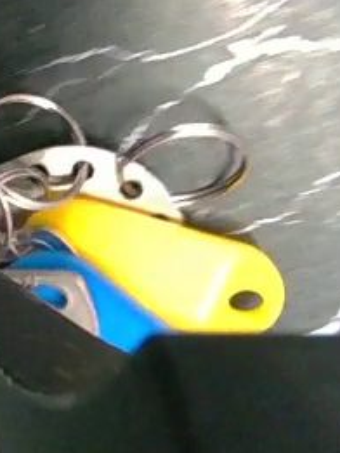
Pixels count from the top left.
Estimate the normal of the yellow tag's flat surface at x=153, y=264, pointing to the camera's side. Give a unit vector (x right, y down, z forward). x=0.03, y=0.22, z=-0.98
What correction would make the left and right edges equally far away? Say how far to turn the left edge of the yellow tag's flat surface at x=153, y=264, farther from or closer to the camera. Turn it farther from the camera by 1 deg
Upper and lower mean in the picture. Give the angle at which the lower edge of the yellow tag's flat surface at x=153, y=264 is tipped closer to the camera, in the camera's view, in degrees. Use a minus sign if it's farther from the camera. -15
